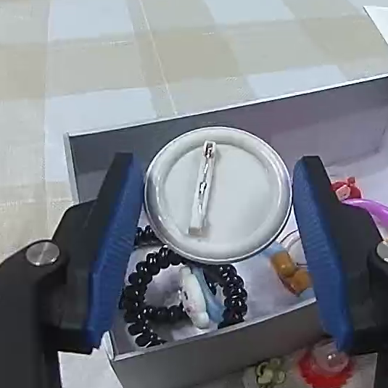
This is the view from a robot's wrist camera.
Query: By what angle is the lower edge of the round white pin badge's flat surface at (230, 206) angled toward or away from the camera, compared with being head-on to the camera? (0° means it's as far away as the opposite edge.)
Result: 16 degrees toward
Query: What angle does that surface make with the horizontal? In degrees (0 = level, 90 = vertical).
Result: 22 degrees
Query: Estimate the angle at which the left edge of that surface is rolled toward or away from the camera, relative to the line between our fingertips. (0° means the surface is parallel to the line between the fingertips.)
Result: 4 degrees away
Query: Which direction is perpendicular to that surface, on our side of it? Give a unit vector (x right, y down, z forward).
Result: [-0.09, -0.30, -0.95]
